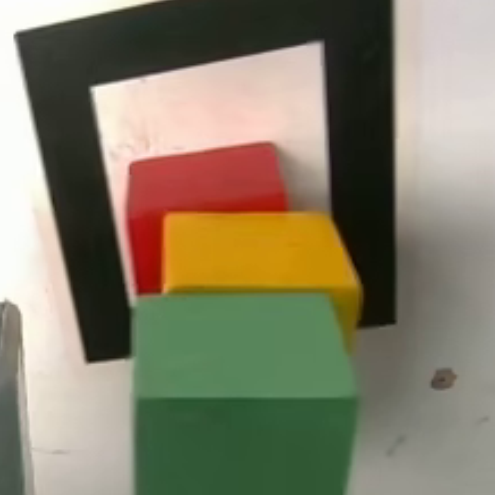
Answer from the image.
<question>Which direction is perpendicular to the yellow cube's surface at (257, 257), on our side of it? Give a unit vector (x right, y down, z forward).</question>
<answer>x=0.05, y=-0.89, z=-0.44</answer>
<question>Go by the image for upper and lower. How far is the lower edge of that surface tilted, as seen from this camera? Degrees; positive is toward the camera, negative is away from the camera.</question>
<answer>63</answer>
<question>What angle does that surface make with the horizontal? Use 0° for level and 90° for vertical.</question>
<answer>88°</answer>
